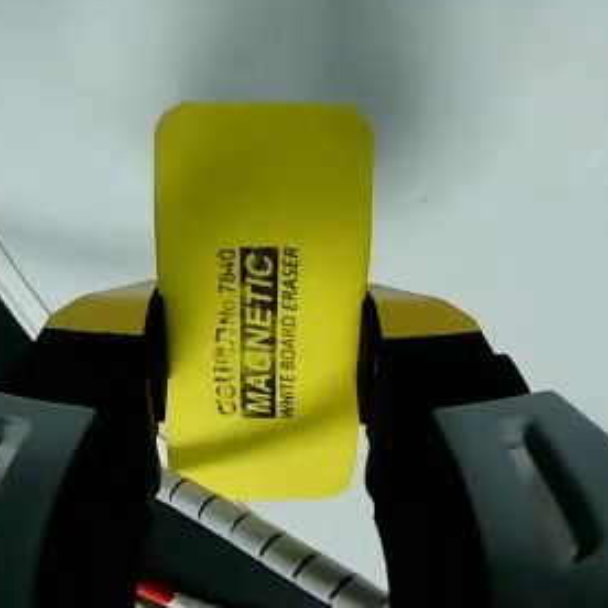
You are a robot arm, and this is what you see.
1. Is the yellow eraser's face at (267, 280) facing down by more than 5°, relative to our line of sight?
Yes
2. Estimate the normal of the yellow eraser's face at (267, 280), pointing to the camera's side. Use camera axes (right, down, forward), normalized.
[0.09, 0.29, -0.95]
